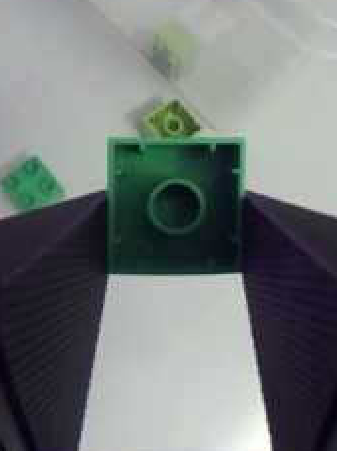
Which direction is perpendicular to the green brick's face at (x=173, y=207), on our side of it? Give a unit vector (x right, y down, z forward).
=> x=0.04, y=0.11, z=-0.99
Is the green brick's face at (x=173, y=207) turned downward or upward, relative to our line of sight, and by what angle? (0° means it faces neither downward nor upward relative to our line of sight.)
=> 4 degrees downward
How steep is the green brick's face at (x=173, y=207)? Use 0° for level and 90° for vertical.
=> 19 degrees
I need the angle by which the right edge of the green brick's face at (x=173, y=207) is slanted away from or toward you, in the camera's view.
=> 3 degrees away from me
